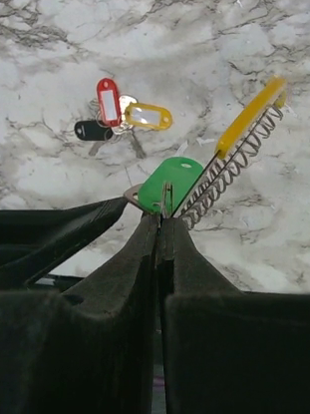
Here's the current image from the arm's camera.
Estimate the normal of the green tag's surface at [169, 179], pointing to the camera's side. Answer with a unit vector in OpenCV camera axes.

[-0.11, -0.72, -0.68]

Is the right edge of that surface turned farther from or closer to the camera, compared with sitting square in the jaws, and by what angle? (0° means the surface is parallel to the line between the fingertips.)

4° closer.

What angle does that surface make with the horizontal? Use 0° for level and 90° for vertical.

74°.

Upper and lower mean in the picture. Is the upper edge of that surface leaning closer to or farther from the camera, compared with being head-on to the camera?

Farther.

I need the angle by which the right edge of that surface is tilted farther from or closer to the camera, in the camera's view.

7° closer.

